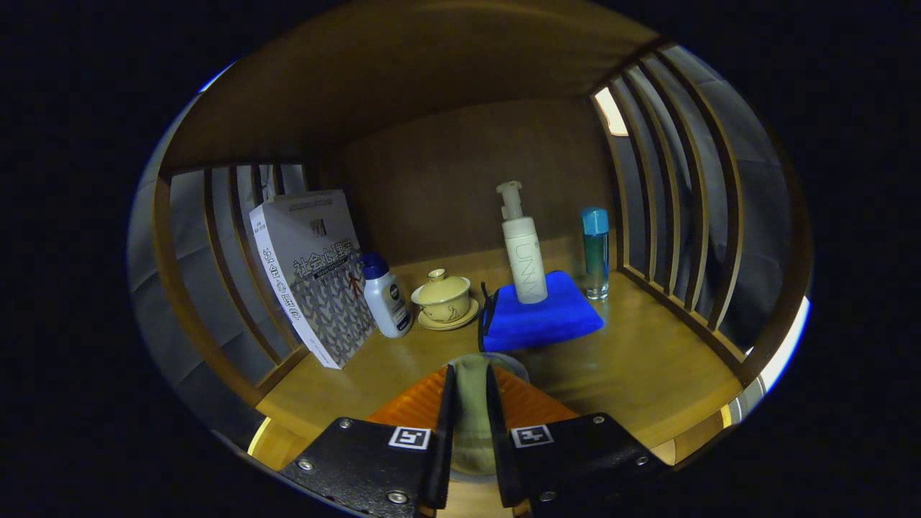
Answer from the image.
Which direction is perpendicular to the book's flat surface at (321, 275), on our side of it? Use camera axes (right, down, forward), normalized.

(0.96, -0.18, -0.23)

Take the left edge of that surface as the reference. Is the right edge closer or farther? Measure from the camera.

farther

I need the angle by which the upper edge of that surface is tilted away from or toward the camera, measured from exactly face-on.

12° away

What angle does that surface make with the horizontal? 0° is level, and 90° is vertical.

89°

